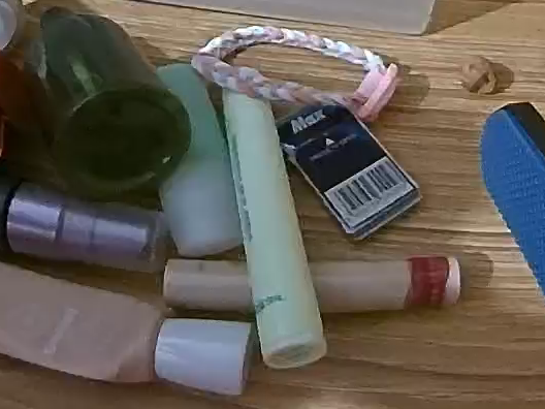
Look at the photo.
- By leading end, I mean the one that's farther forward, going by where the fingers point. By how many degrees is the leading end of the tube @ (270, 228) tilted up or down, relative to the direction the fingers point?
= up by 11 degrees
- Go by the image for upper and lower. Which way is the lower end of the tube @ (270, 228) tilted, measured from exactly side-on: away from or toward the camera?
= toward the camera
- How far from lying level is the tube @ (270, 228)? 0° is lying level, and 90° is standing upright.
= 13 degrees
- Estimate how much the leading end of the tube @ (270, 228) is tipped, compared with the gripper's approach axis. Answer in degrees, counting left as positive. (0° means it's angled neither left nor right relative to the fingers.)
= 4
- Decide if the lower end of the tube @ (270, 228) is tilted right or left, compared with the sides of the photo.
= right
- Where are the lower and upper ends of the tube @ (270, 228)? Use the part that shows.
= (295, 367) and (245, 87)
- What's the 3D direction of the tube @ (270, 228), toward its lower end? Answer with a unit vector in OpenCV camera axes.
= [0.15, 0.77, -0.62]
